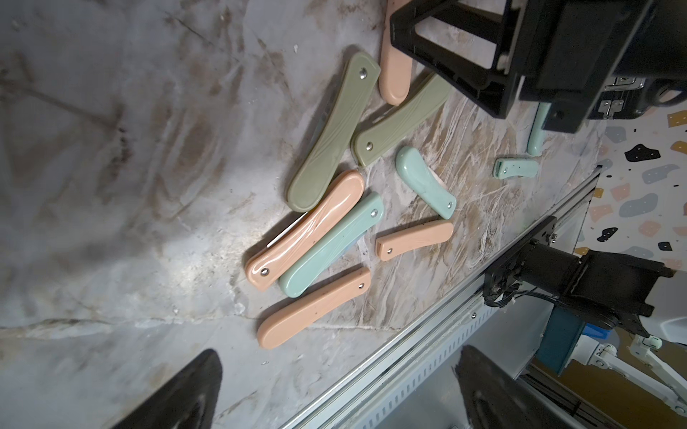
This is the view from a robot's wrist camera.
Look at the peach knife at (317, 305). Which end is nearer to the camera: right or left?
the left end
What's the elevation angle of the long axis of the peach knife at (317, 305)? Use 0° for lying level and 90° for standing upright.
1 degree
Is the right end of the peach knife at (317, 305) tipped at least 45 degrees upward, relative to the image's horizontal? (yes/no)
no
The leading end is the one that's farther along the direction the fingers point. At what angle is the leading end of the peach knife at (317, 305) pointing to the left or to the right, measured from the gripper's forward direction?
57 degrees to the right
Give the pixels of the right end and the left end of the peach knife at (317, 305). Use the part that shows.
(371, 272) and (258, 341)
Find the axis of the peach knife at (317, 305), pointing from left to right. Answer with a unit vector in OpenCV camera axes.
[0.82, -0.34, 0.45]
